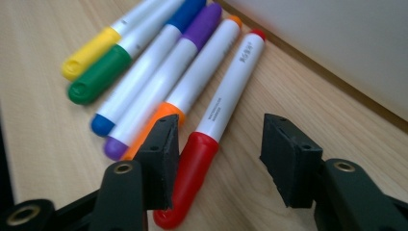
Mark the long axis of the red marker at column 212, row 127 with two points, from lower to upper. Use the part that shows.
column 165, row 229 and column 257, row 29
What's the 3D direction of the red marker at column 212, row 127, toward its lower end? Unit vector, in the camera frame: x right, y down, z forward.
(-0.41, 0.82, -0.41)
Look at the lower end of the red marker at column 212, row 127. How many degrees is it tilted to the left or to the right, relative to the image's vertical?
25° to the left.
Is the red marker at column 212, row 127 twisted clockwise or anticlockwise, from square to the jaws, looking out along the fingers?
Clockwise.
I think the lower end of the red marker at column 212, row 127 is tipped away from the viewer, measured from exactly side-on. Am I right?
No.
